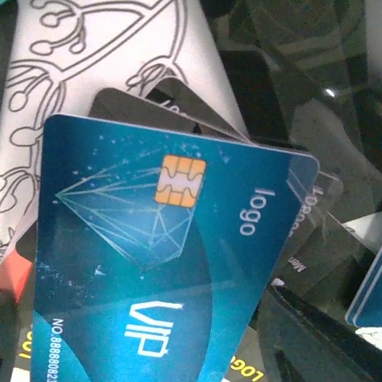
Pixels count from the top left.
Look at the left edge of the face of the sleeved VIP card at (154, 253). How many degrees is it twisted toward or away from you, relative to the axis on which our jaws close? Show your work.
Normal (right, down, forward): (0.15, 0.47, -0.87)
Line between the fingertips: (0.99, -0.01, 0.11)
Result: 2° toward me
